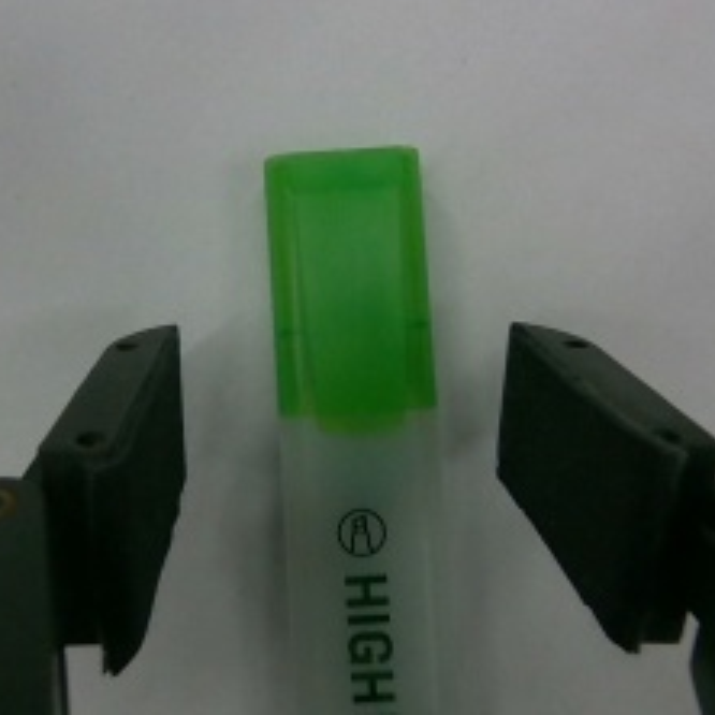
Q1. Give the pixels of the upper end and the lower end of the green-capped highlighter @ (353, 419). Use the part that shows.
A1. (338, 151) and (369, 713)

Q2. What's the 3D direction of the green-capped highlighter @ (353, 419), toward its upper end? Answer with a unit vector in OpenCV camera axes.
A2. (-0.05, -1.00, -0.04)

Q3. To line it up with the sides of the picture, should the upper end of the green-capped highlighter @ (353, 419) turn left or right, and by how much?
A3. turn it 3° right

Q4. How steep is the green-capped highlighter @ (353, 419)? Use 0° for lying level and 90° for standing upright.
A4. 0°

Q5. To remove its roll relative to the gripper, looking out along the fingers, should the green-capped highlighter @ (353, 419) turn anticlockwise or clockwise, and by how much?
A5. turn it 3° clockwise

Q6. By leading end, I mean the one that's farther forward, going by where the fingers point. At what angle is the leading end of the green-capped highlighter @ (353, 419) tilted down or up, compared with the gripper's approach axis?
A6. 72° up

